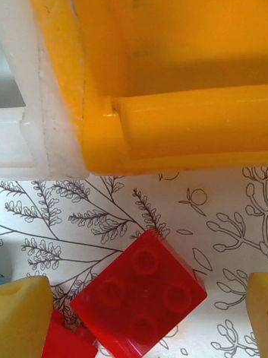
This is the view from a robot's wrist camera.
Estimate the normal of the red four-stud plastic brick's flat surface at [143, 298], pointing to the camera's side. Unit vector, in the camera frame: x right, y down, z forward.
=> [-0.18, -0.11, -0.98]
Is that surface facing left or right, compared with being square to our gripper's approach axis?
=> left
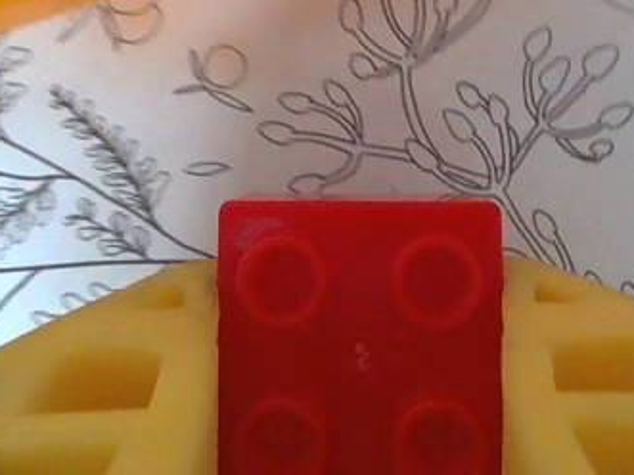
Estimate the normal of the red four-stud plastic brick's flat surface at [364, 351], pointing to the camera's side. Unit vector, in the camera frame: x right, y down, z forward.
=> [-0.07, 0.09, -0.99]
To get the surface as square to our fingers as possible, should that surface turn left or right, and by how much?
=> turn it right by 2°
